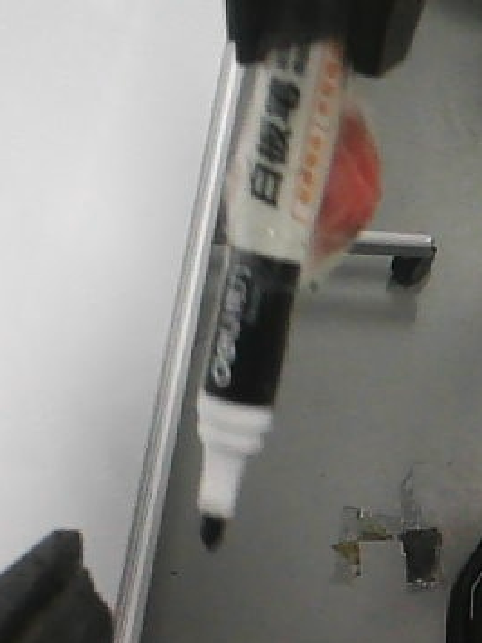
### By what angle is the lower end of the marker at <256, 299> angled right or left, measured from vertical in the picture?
Left by 11°.

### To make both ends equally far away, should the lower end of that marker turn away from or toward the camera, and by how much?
Turn it toward the camera by 6°.

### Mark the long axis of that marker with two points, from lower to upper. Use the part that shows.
<206, 547> and <309, 34>

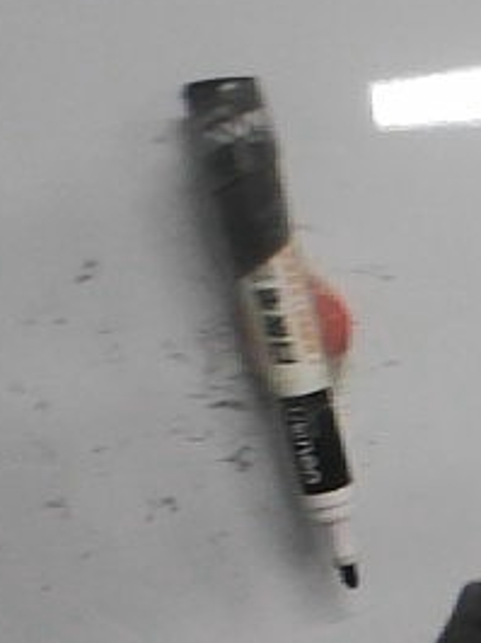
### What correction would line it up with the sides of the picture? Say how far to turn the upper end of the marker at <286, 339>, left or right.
Turn it right by 15°.

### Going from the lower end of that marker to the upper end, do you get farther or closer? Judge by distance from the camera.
Closer.

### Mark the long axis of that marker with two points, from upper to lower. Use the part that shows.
<216, 78> and <351, 587>

